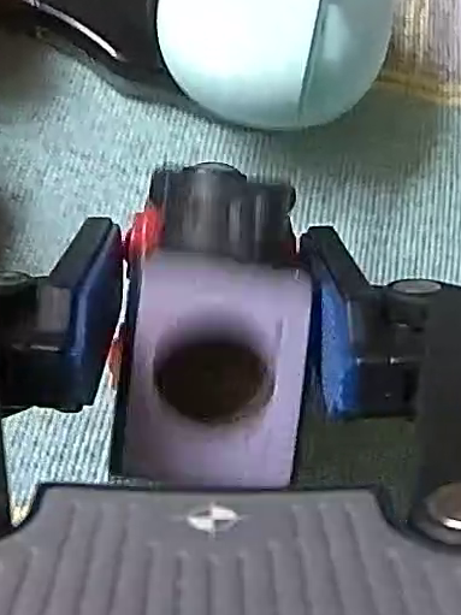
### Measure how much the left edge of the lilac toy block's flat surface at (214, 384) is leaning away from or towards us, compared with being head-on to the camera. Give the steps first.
Normal (right, down, forward): (-0.01, 0.16, -0.99)
Result: away by 1 degree

